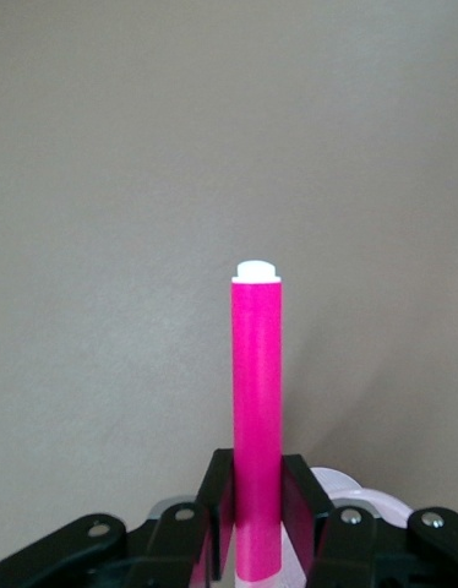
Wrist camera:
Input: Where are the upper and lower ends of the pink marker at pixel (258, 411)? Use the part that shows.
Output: (257, 261) and (259, 582)
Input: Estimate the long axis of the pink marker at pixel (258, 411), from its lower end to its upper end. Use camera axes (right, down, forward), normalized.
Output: (-0.01, -1.00, -0.09)
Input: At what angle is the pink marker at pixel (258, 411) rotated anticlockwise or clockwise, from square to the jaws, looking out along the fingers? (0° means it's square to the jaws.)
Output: 1 deg clockwise
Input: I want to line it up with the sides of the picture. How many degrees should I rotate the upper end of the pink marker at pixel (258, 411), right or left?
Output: 0 deg
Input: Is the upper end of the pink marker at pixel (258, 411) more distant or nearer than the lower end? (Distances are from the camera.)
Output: nearer
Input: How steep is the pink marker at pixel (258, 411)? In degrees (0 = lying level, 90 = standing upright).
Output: 16 deg
